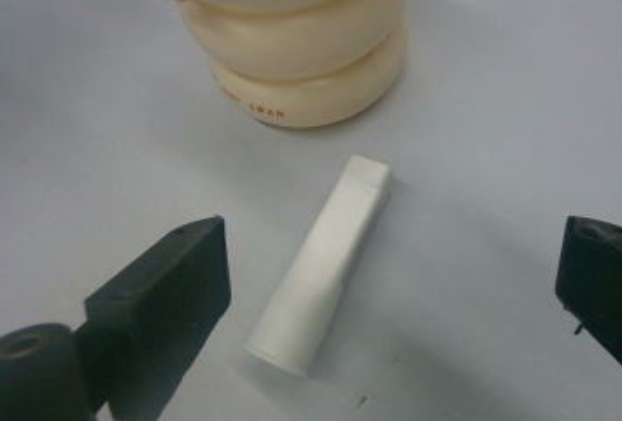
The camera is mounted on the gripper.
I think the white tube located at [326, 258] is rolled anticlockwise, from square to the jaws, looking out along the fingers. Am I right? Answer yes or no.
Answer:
No.
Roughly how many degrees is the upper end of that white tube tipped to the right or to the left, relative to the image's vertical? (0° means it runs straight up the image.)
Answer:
25 degrees to the right.
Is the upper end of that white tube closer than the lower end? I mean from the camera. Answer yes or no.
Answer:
No.
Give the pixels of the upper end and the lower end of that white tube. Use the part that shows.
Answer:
[373, 159] and [276, 365]
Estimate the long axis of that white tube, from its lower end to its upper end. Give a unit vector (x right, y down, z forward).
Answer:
[0.43, -0.83, 0.35]
